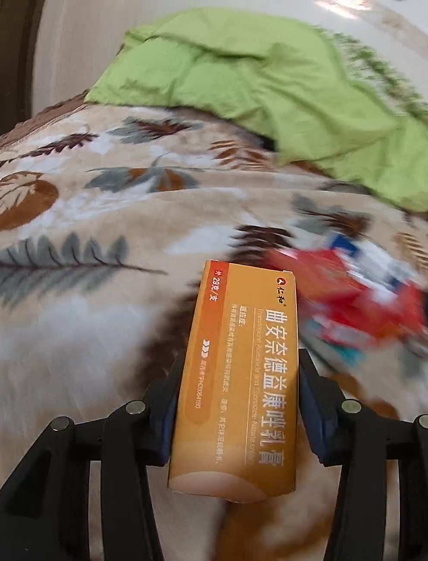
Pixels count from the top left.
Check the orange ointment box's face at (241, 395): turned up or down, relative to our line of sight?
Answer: Up.
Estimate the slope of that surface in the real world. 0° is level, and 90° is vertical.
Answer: 7 deg.
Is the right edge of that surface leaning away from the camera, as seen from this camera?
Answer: Yes.
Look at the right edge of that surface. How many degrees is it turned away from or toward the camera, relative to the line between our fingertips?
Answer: 10 deg away from the camera.
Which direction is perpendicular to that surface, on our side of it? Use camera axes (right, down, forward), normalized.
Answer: x=0.10, y=-0.65, z=-0.75
